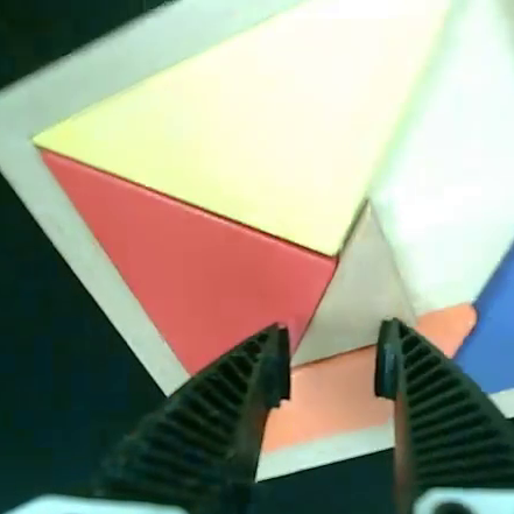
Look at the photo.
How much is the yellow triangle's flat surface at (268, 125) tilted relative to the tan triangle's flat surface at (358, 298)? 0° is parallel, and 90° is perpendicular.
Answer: 1°
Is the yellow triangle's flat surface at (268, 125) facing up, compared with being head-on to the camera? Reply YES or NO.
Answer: NO
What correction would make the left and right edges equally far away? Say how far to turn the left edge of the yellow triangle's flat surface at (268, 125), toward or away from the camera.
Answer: turn it 7° toward the camera
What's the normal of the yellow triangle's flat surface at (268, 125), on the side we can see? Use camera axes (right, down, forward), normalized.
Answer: [-0.13, 0.48, -0.87]
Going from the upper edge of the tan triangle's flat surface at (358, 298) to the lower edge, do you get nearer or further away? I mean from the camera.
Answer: further away
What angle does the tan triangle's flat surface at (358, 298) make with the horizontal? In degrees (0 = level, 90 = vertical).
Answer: 0°
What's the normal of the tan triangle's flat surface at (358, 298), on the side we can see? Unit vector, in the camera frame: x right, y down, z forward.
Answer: [-0.15, 0.47, -0.87]
